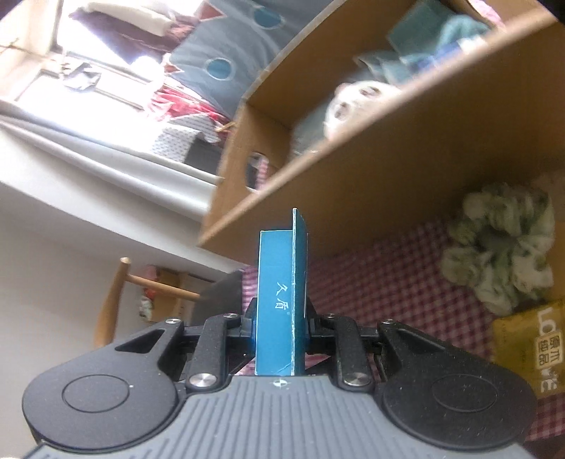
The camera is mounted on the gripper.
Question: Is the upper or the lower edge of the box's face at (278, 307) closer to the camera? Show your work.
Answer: Normal (right, down, forward): [-0.20, -0.45, -0.87]
Result: Lower.

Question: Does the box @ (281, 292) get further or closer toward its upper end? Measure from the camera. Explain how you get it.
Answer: Ends: upper (281, 208); lower (281, 376)
Axis, lower to upper (right, down, forward): [0.00, -0.90, 0.44]
Result: Further.

